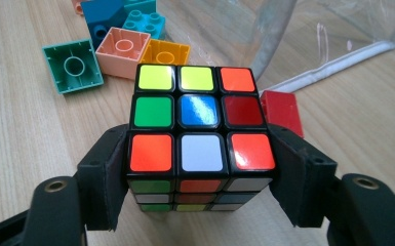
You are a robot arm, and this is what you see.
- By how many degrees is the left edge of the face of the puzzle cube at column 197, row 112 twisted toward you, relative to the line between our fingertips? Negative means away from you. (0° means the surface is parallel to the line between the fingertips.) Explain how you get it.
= Normal (right, down, forward): [0.13, -0.53, -0.84]
Line between the fingertips: [1.00, 0.01, 0.10]
Result: 2
